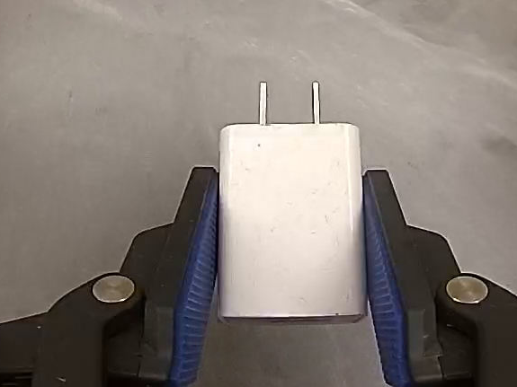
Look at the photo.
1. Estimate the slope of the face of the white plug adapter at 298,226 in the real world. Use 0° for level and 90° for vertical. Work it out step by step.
Normal (right, down, forward): x=-0.04, y=-0.16, z=-0.99
Up: x=0.10, y=-0.36, z=-0.93
Result: 15°
